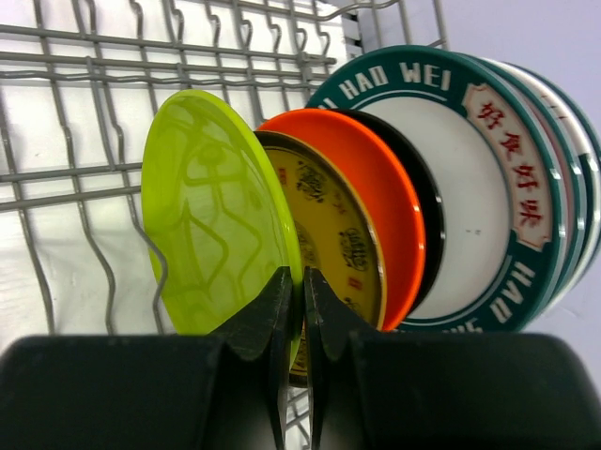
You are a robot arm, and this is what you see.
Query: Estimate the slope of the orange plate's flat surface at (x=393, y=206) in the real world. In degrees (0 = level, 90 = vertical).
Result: 75°
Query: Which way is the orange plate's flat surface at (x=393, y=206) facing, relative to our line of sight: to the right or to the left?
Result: Left
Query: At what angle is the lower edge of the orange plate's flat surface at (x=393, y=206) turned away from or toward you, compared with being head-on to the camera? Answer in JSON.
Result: {"direction": "away", "degrees": 6}
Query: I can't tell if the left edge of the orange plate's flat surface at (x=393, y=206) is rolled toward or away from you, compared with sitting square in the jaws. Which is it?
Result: Away
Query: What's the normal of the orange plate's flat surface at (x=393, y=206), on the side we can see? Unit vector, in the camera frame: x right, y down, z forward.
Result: (-0.60, 0.14, -0.79)
